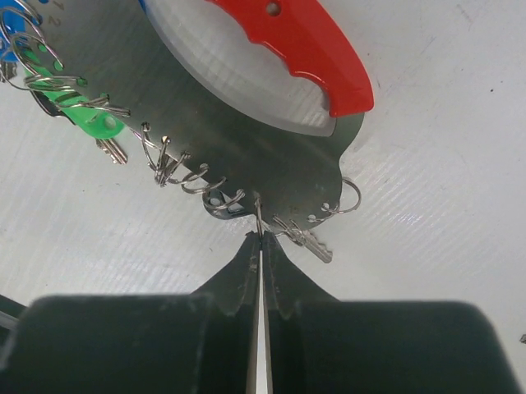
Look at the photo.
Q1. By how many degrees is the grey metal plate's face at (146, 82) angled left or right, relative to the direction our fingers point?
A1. right by 9 deg

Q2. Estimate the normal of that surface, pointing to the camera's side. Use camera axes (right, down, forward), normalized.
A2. (0.13, 0.30, -0.94)

